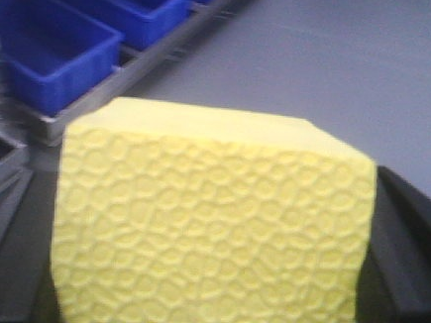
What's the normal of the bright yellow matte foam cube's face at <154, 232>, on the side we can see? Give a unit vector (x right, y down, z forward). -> [0.10, 0.32, -0.94]
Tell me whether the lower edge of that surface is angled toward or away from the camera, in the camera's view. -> Away
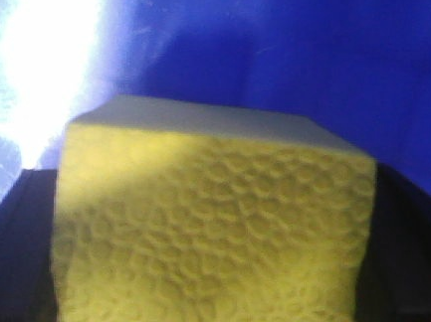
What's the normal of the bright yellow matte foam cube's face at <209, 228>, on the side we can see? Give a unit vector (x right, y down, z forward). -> [0.13, 0.14, -0.98]
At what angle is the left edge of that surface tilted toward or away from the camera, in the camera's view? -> Toward by 7 degrees
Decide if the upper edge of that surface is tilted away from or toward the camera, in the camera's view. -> Toward
